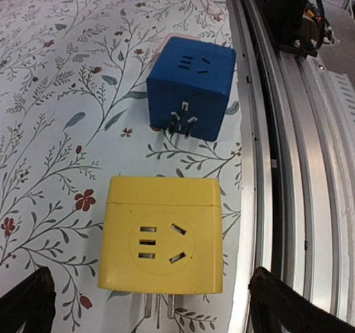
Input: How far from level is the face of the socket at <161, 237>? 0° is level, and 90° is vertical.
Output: 1°.
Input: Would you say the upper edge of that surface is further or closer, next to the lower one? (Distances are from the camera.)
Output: Further.
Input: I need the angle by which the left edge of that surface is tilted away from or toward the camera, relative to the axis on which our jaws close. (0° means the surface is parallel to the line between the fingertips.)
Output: Away from the camera by 4°.
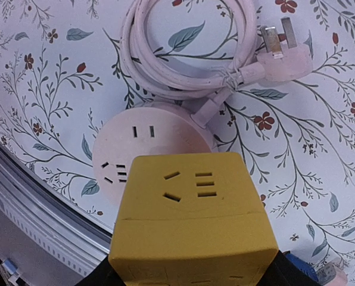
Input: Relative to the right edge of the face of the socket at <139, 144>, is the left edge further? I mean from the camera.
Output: Yep.
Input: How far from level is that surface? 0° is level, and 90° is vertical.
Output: 0°.
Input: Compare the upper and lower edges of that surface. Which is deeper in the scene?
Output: The lower edge.
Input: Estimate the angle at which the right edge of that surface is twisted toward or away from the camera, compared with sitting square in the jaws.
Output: Toward the camera by 8°.
